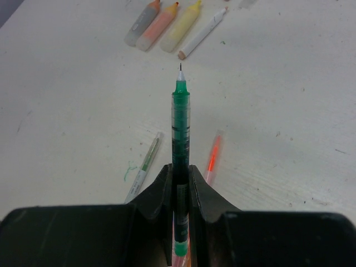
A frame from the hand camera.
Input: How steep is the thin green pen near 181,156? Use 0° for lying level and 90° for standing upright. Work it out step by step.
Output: Ends: lower 181,256; upper 181,64
Axis, upper to lower (right, down, forward): x=0.00, y=0.95, z=0.32
Up: x=-0.27, y=-0.37, z=-0.89
Result: 40 deg
